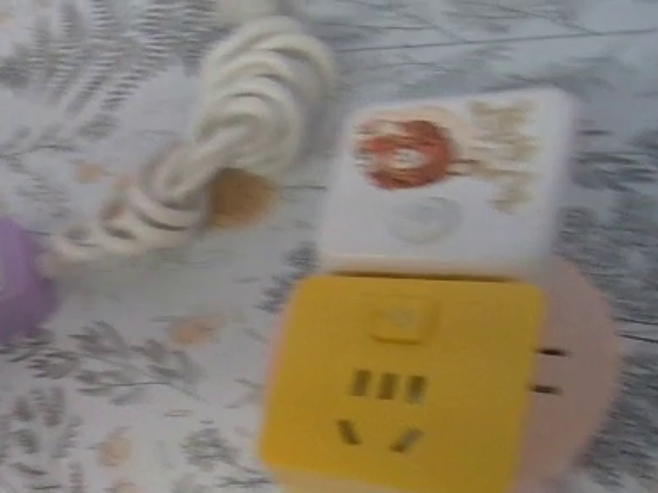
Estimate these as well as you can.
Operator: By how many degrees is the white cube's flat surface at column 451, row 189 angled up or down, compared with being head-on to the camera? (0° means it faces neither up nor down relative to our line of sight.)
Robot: 34 deg up.
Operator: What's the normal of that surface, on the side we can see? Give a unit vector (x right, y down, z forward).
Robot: [-0.13, -0.51, -0.85]
